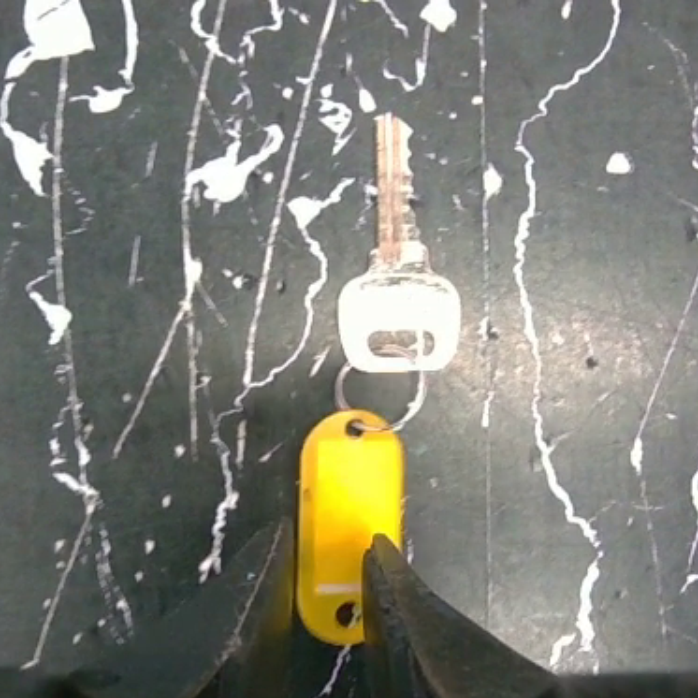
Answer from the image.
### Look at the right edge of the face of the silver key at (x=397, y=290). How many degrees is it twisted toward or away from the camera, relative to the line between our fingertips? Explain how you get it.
Normal (right, down, forward): x=0.02, y=-0.08, z=-1.00
Line between the fingertips: x=1.00, y=0.00, z=0.01
Result: 0°

